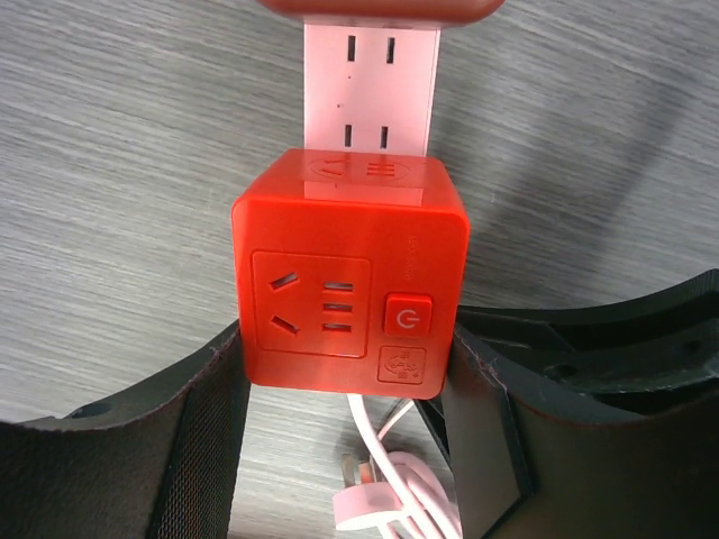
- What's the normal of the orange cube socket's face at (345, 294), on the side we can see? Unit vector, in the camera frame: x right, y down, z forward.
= x=-0.05, y=0.39, z=-0.92
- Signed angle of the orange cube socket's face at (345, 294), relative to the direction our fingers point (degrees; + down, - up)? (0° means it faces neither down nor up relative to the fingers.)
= -27
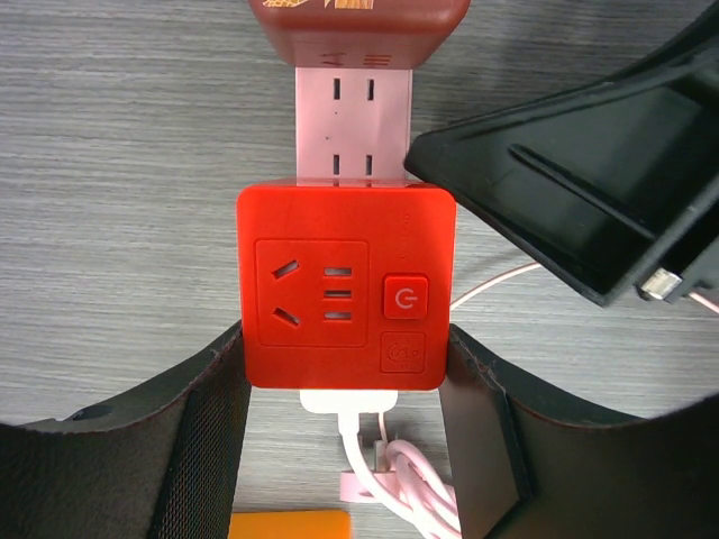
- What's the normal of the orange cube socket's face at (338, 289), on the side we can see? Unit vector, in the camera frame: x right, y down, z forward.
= x=-0.01, y=0.27, z=-0.96
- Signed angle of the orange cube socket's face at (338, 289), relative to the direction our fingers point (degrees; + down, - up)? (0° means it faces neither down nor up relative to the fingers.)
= -34
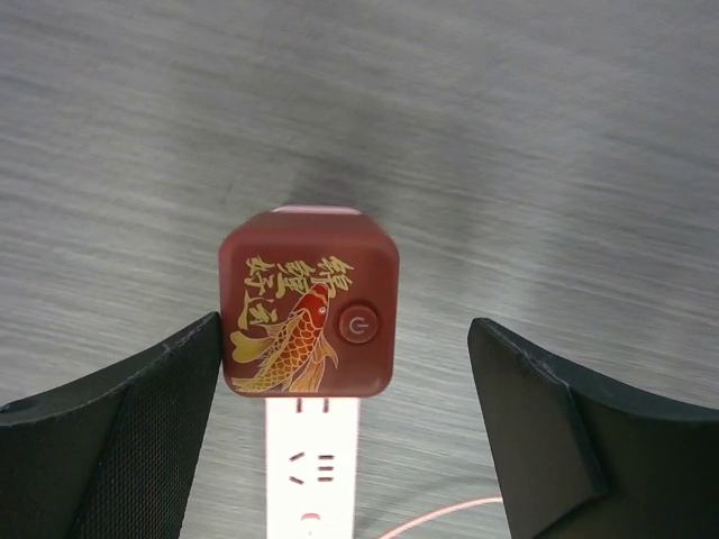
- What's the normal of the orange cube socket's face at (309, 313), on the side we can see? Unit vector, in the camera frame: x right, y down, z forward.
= x=0.11, y=0.18, z=-0.98
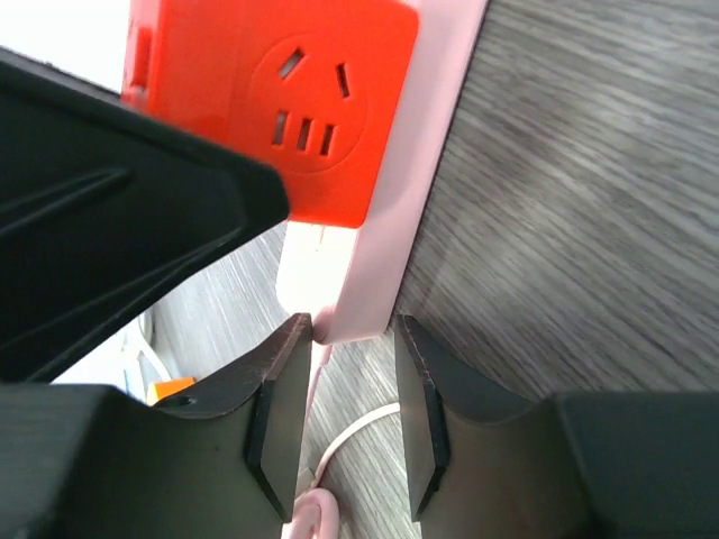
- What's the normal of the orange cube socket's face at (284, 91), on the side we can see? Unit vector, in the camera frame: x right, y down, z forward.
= x=0.54, y=0.43, z=-0.72
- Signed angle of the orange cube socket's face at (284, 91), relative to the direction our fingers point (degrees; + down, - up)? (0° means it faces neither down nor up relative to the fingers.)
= -20
